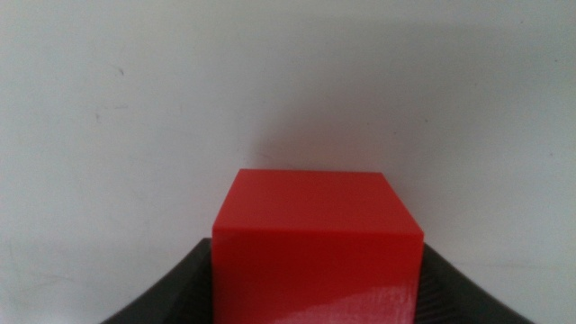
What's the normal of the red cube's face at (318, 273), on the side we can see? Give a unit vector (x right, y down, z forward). [0.01, 0.24, -0.97]
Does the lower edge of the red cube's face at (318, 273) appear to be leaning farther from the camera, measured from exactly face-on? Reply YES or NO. YES
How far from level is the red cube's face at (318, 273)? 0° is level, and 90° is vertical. 9°.
